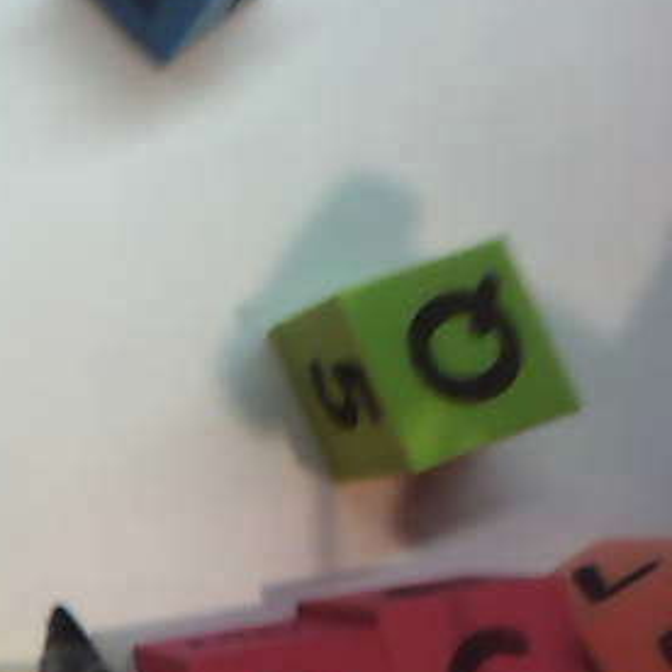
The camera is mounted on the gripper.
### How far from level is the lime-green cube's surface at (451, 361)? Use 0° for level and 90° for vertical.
0 degrees

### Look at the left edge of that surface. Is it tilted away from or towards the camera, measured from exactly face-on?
Towards

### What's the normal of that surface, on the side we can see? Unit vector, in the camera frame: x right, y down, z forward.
(0.41, -0.16, -0.90)

